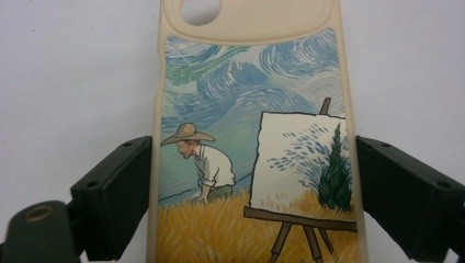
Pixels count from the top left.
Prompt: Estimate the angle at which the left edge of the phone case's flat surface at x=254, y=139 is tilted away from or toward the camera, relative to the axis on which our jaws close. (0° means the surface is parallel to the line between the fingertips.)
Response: 1° away

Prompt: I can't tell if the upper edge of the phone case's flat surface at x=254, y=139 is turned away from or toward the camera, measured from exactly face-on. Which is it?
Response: Away

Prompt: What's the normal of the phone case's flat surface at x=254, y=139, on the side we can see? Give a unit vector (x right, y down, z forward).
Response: [-0.02, -0.21, -0.98]

